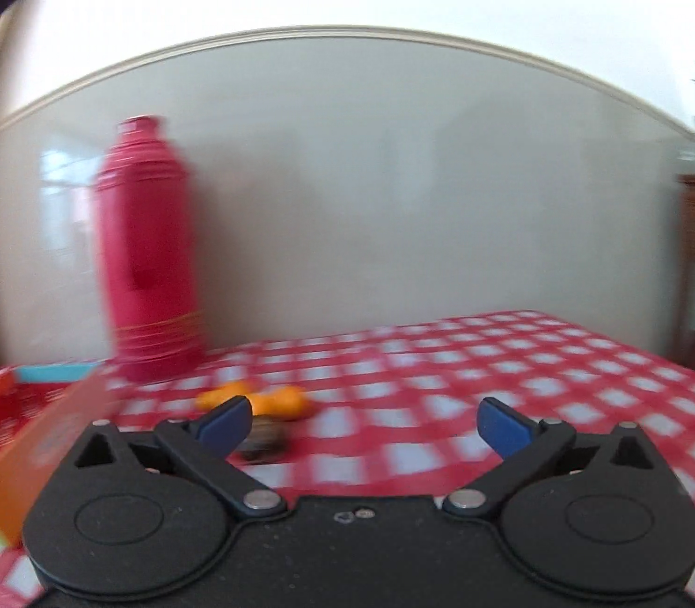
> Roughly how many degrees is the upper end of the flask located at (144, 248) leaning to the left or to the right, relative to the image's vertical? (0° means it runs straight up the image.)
4 degrees to the left
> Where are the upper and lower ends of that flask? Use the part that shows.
(146, 115) and (163, 380)
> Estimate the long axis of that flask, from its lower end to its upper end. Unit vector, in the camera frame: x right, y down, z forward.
(-0.03, -0.98, -0.21)
